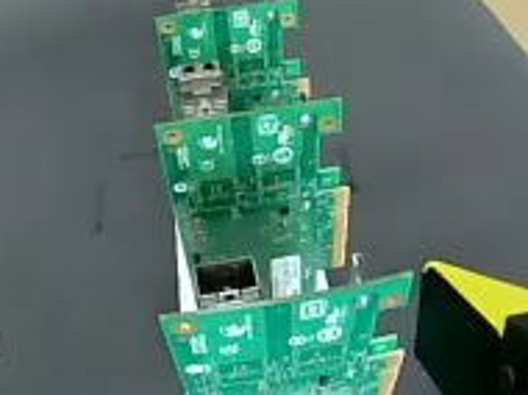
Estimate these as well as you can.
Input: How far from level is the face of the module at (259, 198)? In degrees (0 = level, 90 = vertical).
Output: 89°.
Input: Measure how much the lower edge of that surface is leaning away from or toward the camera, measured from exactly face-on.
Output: 45° away from the camera.
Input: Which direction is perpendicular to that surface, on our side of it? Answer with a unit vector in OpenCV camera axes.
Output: [0.15, 0.70, -0.69]
